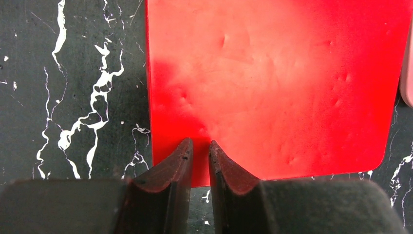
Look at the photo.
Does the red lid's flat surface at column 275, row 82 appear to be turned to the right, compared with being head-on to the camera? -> yes
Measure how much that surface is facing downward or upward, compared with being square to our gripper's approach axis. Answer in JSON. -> {"direction": "up", "degrees": 40}
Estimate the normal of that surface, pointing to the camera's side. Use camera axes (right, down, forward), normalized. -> (0.20, 0.17, -0.97)
